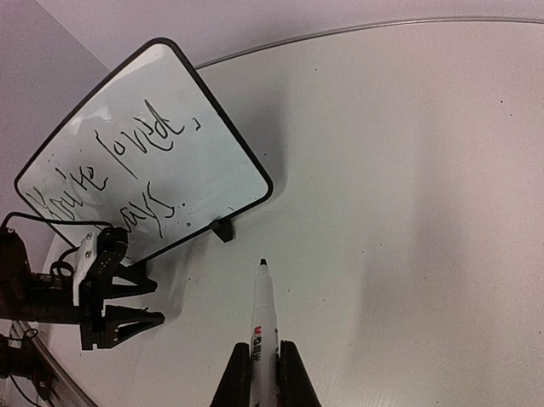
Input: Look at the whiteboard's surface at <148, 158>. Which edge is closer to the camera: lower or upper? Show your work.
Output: Normal (right, down, forward): [0.06, 0.58, -0.81]
Result: the upper edge
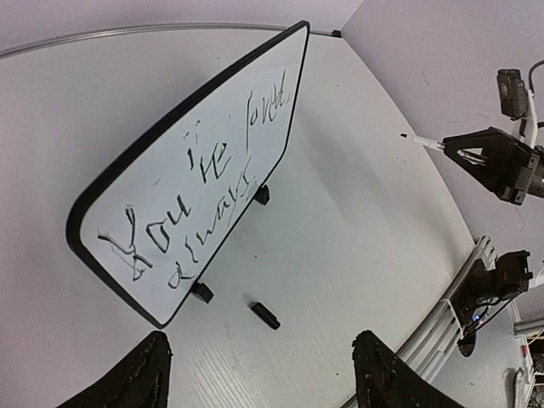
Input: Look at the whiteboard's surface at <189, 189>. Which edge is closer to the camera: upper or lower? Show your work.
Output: Normal (right, down, forward): [0.89, 0.41, -0.18]
Result: the upper edge
